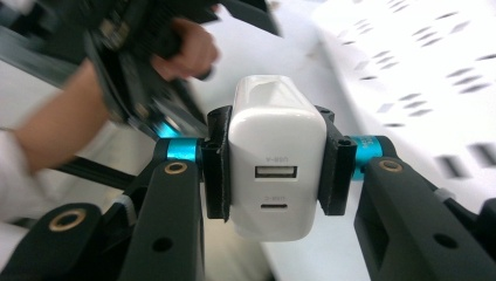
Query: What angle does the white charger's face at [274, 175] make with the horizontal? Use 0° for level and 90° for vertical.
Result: 61°
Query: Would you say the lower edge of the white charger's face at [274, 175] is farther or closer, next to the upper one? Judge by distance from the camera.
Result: Farther
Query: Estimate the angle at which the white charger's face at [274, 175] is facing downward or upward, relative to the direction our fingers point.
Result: 4° downward
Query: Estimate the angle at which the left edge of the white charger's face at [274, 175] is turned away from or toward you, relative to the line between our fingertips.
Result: 2° away from me
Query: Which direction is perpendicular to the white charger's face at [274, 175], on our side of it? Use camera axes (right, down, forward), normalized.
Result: [-0.02, 0.37, -0.93]
